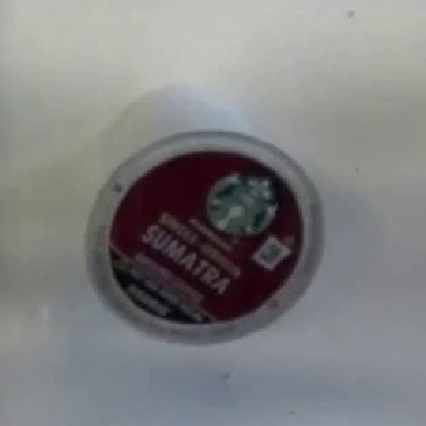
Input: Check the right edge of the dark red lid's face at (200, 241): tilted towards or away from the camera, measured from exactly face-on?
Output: Away.
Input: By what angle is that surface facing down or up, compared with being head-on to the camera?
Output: Down by 28°.
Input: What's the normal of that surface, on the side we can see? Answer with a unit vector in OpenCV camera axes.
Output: x=0.17, y=0.44, z=-0.88
